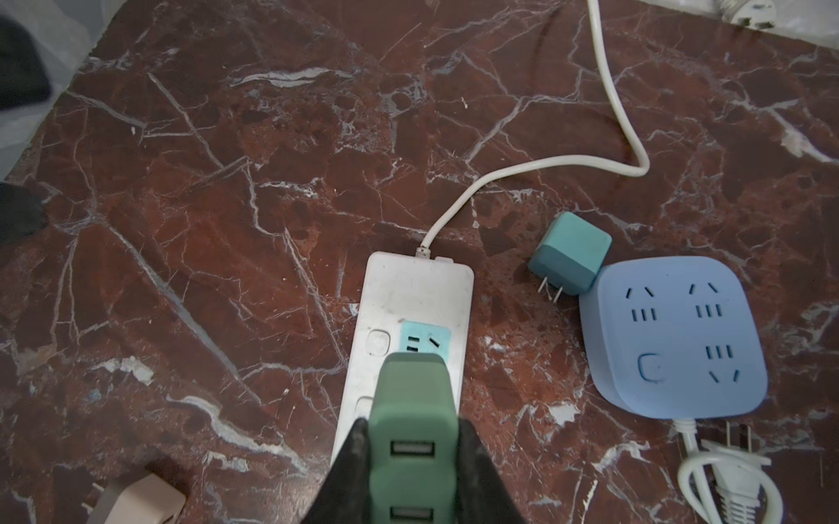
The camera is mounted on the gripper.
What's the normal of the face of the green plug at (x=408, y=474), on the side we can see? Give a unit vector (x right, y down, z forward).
x=0.03, y=0.00, z=-1.00

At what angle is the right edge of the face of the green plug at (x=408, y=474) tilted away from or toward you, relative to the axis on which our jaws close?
1 deg toward.

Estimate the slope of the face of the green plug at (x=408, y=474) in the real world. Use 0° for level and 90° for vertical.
13 deg.

